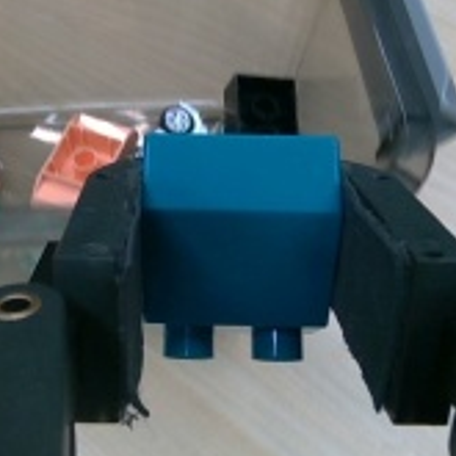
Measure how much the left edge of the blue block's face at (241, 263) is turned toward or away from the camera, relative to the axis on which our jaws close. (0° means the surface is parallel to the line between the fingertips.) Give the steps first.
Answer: Normal (right, down, forward): [0.03, 0.33, -0.94]
Line between the fingertips: [1.00, 0.00, 0.08]
Result: 2 deg away.
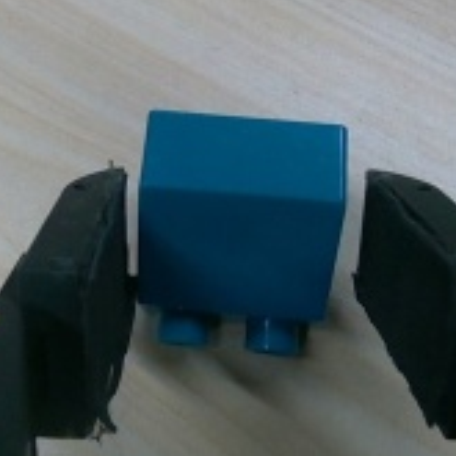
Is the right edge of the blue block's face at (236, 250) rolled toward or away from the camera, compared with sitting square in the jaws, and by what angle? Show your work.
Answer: Normal (right, down, forward): [-0.02, 0.43, -0.90]
Line between the fingertips: [1.00, 0.00, 0.07]
Result: 5 deg toward.
